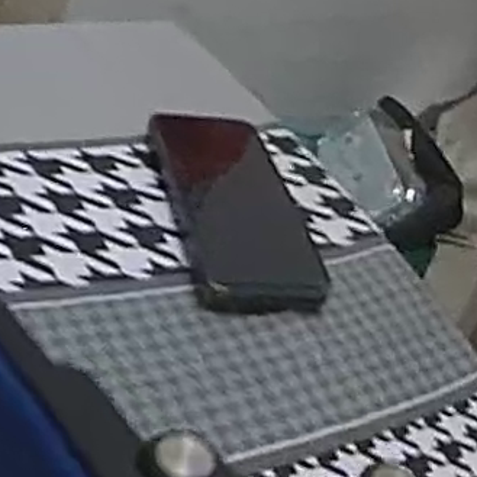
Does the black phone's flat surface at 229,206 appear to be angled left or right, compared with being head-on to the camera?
Right.
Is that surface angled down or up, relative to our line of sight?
Up.
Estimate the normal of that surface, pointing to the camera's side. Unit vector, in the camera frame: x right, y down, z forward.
x=0.31, y=-0.79, z=-0.53
